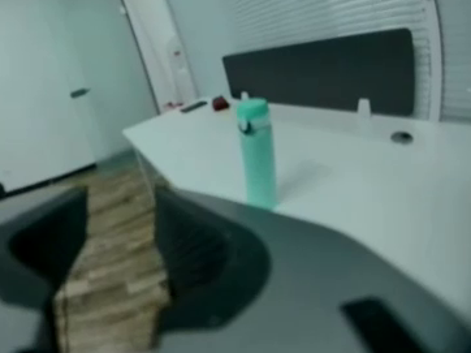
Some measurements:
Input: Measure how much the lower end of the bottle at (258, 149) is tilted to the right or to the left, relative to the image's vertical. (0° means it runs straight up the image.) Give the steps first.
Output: Ends: lower (261, 209); upper (250, 93)
Result: 5 degrees to the right.
